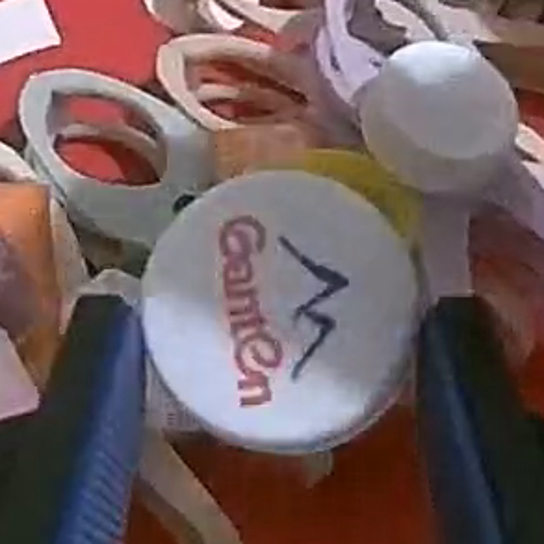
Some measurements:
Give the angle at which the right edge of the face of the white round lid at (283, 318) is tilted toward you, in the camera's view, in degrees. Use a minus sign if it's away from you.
0
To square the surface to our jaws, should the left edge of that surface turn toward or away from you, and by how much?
turn it toward me by 1 degree
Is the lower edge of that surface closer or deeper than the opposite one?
closer
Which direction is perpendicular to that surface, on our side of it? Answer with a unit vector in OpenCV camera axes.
(-0.01, -0.28, -0.96)
